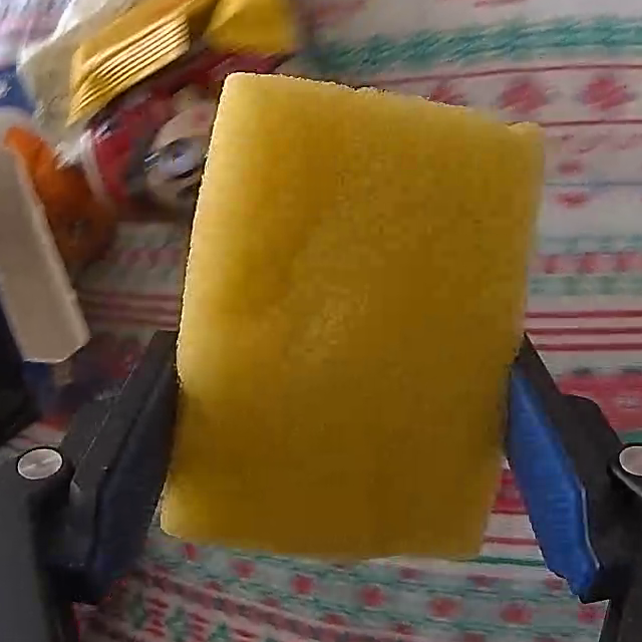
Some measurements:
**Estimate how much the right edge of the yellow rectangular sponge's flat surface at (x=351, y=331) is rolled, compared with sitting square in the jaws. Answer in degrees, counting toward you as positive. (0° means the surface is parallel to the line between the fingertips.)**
-4

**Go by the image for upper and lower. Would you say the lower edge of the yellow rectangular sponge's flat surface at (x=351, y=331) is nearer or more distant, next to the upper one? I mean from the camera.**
more distant

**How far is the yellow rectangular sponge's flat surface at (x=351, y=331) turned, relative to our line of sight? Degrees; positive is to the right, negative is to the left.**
5

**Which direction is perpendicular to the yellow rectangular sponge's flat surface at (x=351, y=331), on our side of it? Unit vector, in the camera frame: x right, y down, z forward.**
x=0.04, y=0.19, z=-0.98

